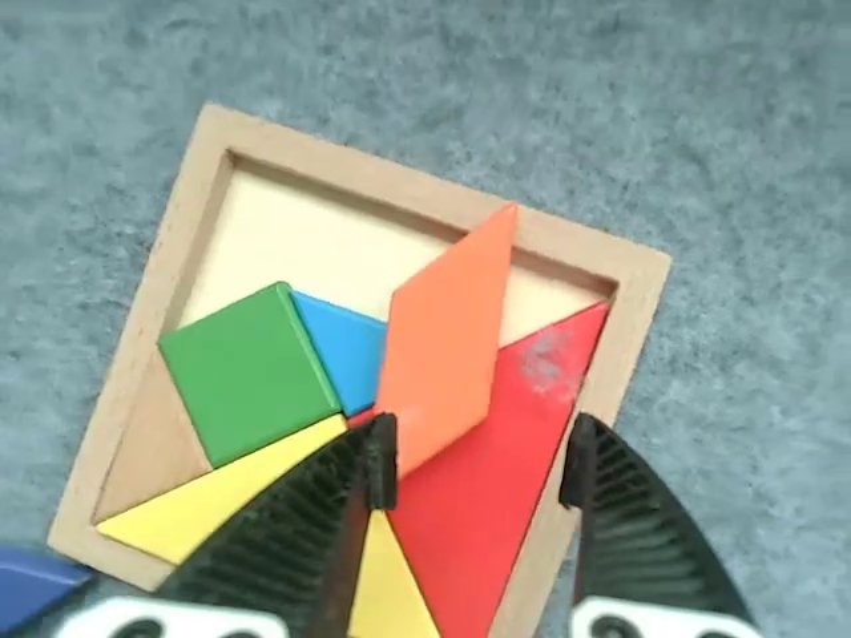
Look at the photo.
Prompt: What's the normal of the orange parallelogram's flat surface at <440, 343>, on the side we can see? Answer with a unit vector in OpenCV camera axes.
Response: (-0.53, -0.20, -0.82)

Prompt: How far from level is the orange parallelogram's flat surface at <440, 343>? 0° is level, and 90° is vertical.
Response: 28°.

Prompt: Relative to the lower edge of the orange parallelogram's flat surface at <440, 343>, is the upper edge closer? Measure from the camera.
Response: No.

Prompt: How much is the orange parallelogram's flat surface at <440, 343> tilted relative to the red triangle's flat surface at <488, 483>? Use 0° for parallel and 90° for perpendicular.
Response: 28°.

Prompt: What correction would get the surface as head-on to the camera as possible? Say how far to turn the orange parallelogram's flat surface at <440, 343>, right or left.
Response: Turn it 31° right.

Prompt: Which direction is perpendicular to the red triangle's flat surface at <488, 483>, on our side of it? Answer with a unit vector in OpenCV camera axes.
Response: (-0.11, -0.03, -0.99)

